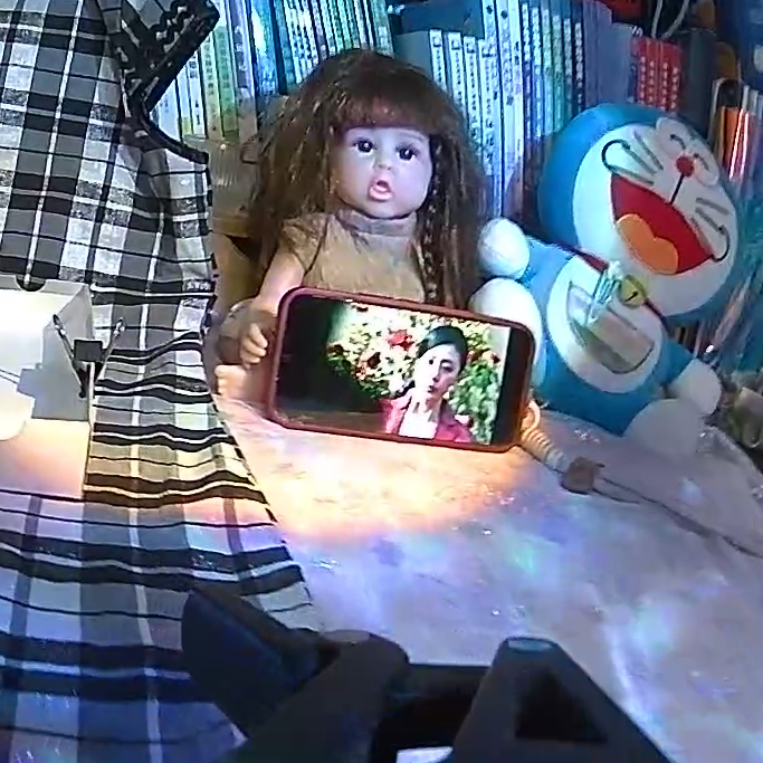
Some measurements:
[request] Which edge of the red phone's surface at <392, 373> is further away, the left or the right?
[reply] The right edge
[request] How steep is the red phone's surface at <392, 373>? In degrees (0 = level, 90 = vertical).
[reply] 79°
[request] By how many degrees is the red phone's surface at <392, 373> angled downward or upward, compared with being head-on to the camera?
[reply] Downward by 9°
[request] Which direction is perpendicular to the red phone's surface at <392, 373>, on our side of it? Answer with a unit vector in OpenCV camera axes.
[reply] (0.32, 0.16, -0.93)
